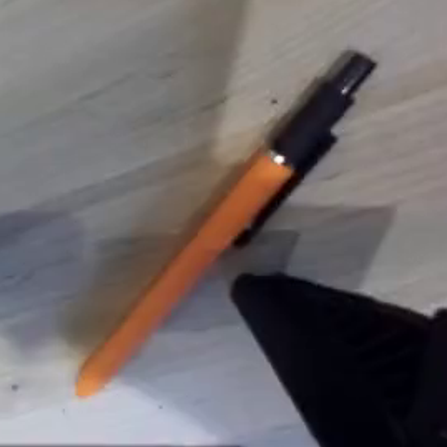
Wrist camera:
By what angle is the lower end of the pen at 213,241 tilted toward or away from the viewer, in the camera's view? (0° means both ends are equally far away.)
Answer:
20 degrees away
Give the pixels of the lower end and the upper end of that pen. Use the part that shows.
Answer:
76,394 and 373,60
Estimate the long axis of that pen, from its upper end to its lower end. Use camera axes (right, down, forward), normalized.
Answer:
(-0.61, 0.74, 0.28)
